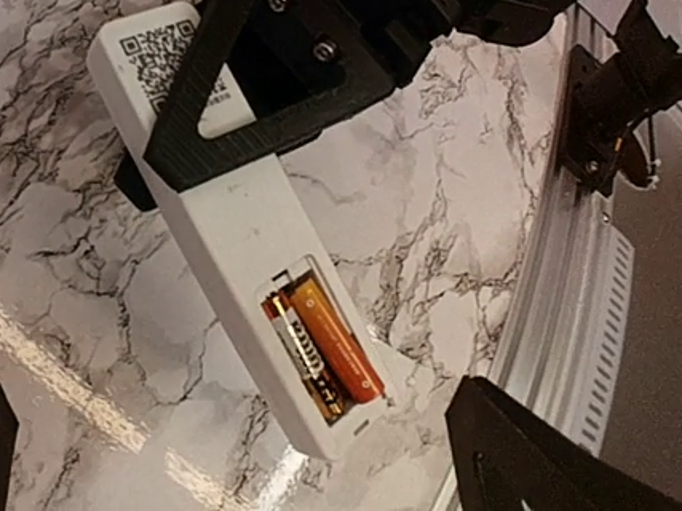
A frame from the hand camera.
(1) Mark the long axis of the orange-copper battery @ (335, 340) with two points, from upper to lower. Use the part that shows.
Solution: (296, 280) and (373, 401)
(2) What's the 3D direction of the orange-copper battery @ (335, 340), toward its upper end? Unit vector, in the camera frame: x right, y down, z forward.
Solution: x=-0.53, y=-0.84, z=-0.09
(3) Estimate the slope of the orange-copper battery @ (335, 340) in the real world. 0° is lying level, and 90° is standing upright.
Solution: 6°.
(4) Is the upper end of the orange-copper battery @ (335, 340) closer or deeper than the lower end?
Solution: Closer.
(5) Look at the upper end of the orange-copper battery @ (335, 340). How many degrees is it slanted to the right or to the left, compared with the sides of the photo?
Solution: Left by 32°.
